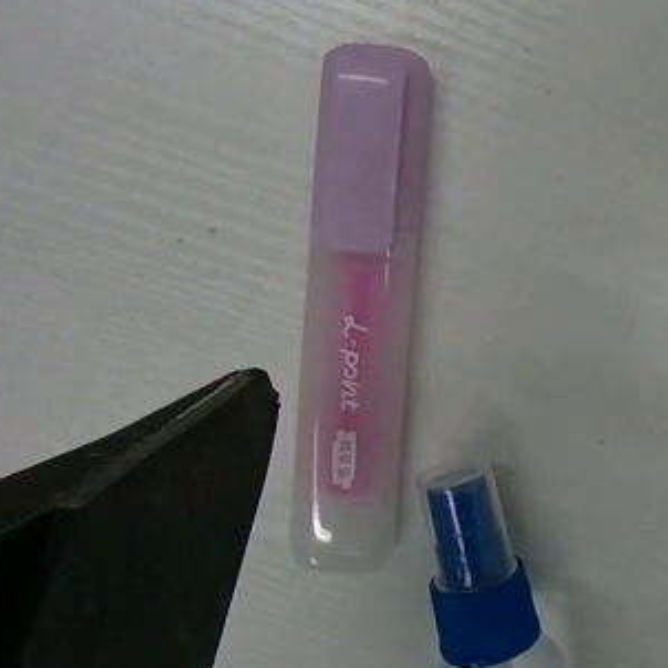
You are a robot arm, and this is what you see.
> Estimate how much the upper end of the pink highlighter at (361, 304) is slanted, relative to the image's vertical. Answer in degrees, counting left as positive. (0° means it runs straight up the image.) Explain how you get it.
Ends: upper (380, 45); lower (343, 569)
Result: -4
